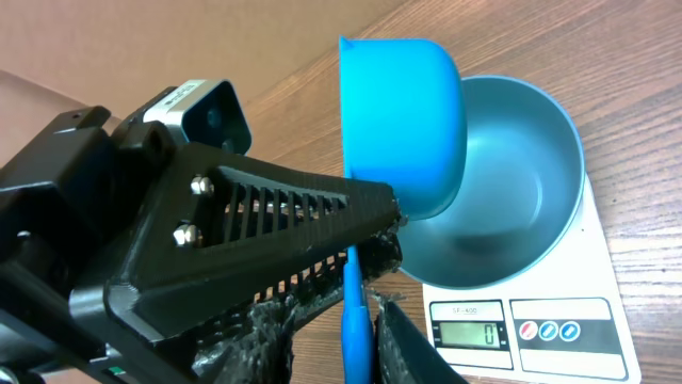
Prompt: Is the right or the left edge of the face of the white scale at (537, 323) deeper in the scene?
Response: The left edge

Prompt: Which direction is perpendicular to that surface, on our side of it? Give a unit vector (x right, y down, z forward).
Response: [-0.63, -0.18, -0.75]

